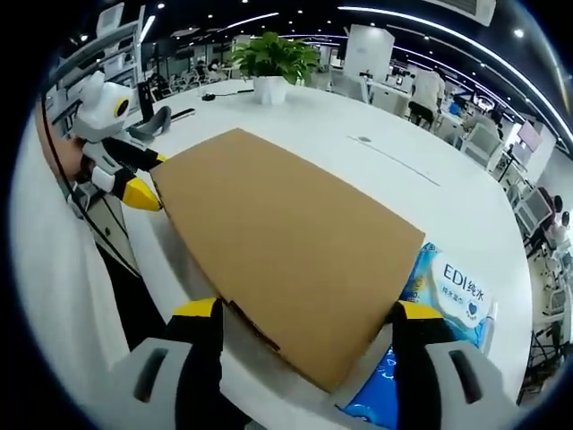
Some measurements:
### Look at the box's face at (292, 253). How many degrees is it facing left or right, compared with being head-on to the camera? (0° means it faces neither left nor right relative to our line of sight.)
2 degrees right.

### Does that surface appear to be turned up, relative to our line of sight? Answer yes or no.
Yes.

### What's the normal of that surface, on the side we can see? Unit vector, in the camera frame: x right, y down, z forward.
x=0.01, y=-0.67, z=-0.75

